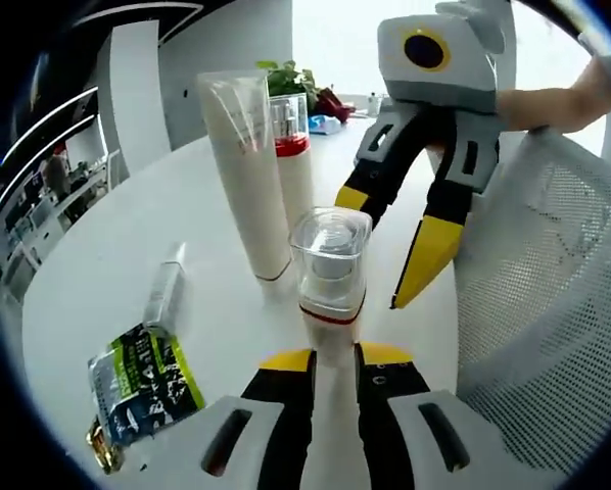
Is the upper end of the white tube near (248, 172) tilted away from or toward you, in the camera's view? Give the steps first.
Ends: upper (233, 66); lower (277, 279)
Axis, lower to upper (right, down, forward): (-0.12, -0.79, -0.60)
Result: toward me
